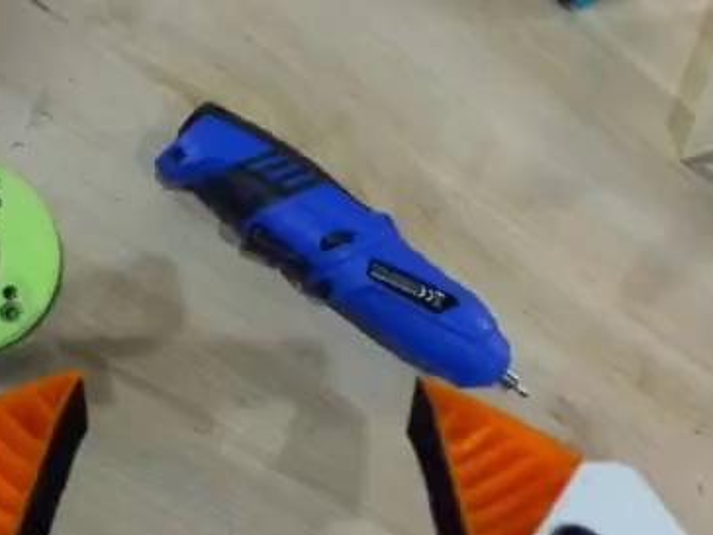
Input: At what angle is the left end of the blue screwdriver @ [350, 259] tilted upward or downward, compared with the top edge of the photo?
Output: 38 degrees up.
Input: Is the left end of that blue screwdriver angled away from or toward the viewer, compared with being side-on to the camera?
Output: Toward.
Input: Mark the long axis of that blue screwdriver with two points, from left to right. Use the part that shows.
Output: [180, 126] and [525, 397]
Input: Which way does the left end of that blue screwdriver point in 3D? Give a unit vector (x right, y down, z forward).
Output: [-0.76, -0.61, -0.24]
